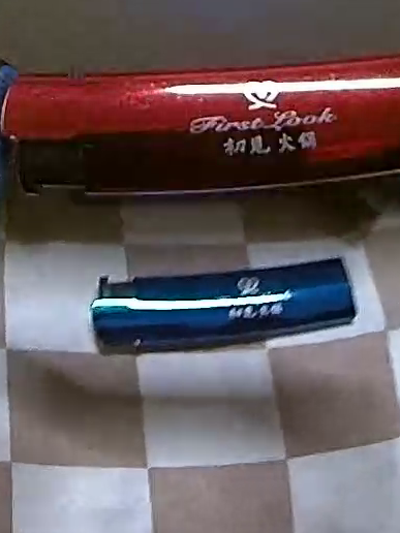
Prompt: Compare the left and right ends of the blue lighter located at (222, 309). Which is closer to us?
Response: Left

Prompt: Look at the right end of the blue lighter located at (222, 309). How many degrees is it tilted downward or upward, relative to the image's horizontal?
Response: 7° up

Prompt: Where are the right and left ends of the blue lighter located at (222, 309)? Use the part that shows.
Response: (351, 288) and (91, 318)

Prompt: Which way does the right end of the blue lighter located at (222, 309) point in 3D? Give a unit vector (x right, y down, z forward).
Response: (0.98, -0.10, 0.14)

